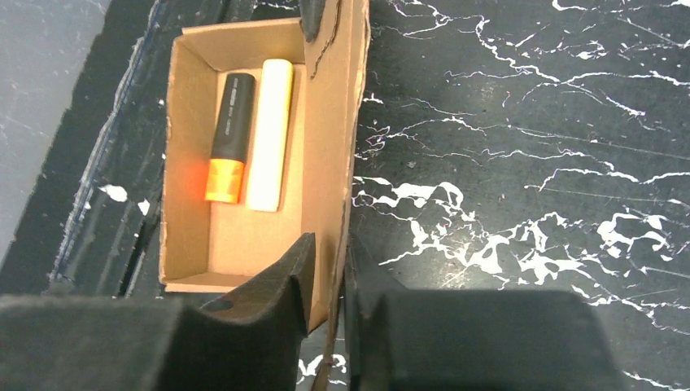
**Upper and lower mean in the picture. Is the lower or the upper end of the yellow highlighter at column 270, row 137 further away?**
The upper end

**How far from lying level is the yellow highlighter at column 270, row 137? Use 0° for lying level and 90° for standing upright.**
7°

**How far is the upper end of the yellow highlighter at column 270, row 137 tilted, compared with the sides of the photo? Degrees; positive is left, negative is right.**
-8

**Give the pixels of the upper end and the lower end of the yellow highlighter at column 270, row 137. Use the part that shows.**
column 281, row 59 and column 260, row 210

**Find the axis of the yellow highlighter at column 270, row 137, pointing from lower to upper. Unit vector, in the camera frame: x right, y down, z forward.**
x=0.12, y=-0.99, z=0.07

